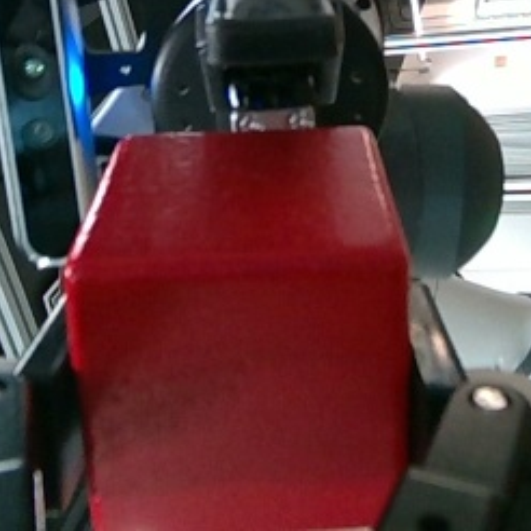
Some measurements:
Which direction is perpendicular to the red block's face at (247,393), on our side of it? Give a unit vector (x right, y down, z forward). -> (-0.02, 0.46, -0.89)
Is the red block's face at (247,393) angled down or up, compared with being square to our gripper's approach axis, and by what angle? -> 4 degrees down
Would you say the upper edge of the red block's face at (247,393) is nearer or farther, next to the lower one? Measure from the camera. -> Nearer
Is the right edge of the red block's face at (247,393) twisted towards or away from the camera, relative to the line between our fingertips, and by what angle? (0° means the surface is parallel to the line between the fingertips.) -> 2 degrees away
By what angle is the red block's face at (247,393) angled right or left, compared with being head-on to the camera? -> 2 degrees left
